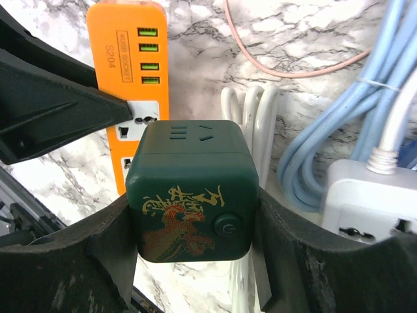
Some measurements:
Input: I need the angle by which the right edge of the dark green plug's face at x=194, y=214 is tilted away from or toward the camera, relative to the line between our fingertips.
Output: Away by 3 degrees.
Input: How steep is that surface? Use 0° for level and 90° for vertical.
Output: 40 degrees.
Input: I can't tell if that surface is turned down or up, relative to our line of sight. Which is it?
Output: Down.
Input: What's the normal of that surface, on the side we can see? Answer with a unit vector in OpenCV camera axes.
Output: x=0.05, y=0.48, z=-0.87
